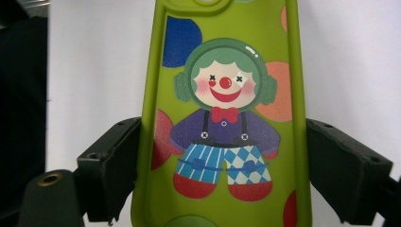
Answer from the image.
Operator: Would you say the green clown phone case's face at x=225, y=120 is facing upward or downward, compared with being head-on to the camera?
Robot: upward
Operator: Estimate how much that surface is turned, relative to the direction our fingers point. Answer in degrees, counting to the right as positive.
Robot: -3
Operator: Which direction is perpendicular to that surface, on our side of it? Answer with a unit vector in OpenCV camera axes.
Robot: x=-0.04, y=-0.19, z=-0.98
